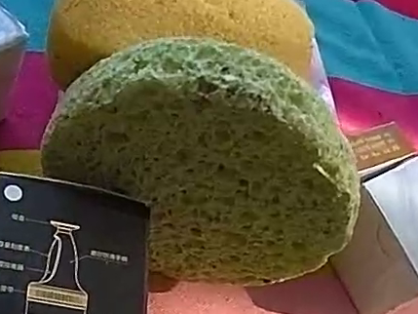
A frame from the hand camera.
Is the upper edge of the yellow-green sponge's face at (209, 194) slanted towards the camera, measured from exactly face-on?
yes
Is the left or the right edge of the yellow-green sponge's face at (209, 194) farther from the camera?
the left edge
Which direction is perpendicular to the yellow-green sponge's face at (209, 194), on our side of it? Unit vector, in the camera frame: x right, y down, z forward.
x=-0.17, y=0.70, z=-0.69
